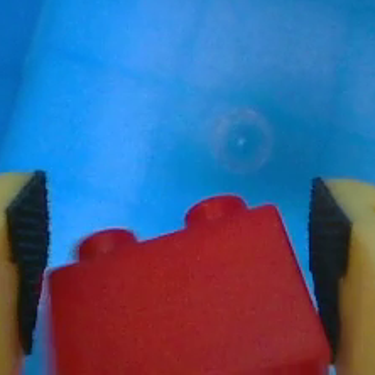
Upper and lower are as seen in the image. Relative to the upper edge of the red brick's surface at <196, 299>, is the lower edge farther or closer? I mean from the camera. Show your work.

Normal (right, down, forward): [-0.16, -0.36, -0.92]
Result: closer

